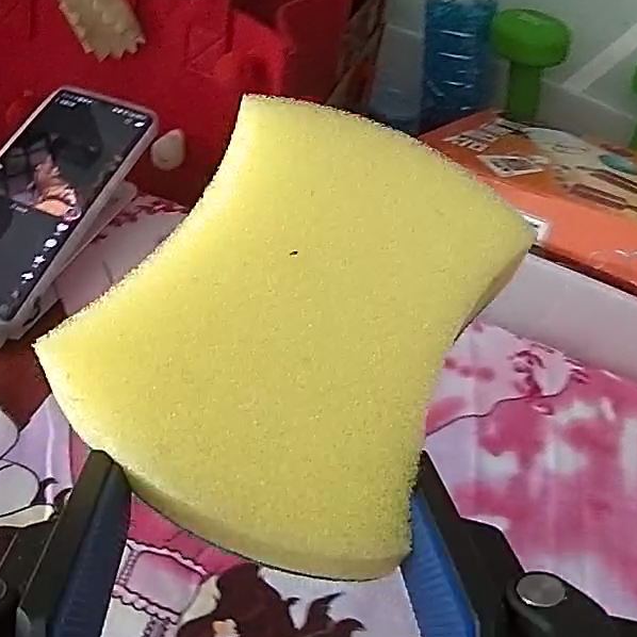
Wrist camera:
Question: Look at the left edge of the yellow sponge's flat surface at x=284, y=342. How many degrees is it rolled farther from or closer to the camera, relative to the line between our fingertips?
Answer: 4° closer

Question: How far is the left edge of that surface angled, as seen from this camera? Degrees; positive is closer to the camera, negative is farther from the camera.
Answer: 8

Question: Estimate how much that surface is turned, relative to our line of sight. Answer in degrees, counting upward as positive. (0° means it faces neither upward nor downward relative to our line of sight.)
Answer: 27

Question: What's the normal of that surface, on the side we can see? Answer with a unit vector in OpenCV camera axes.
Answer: (0.16, -0.48, -0.86)

